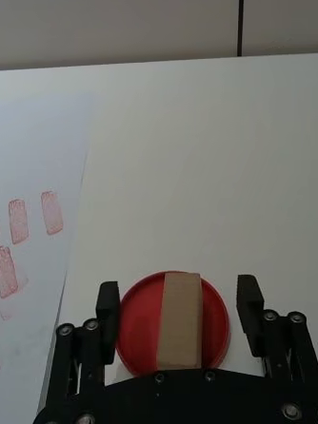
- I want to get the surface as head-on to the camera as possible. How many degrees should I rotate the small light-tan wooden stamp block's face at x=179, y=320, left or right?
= turn it 4 degrees right
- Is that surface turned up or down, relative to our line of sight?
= up
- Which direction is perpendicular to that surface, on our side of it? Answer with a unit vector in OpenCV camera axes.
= [-0.11, -0.61, -0.79]
